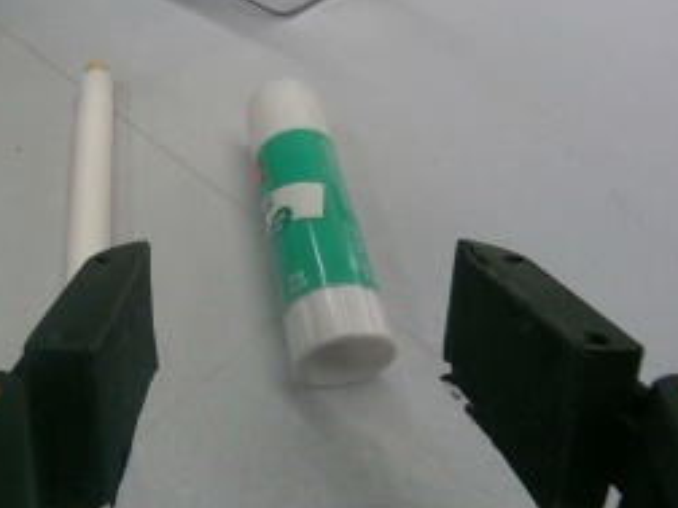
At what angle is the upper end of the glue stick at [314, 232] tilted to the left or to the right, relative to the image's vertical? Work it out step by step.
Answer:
Ends: upper [274, 82]; lower [352, 381]
Result: 15 deg left
